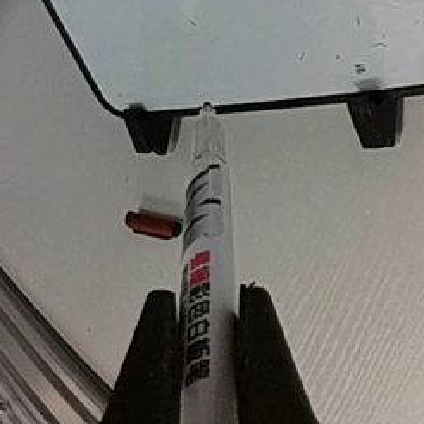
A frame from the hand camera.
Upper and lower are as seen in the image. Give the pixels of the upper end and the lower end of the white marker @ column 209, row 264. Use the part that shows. column 210, row 106 and column 208, row 423
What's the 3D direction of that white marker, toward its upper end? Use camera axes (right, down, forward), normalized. x=0.00, y=-0.58, z=0.82
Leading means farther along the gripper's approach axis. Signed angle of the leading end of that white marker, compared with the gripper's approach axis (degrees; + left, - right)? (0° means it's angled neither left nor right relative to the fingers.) 0
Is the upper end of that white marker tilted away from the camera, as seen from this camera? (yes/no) Yes
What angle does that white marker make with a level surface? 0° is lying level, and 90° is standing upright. 37°
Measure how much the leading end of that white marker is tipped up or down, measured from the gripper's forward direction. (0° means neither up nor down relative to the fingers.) 10° down
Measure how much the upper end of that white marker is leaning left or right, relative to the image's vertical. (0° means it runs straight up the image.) 0°
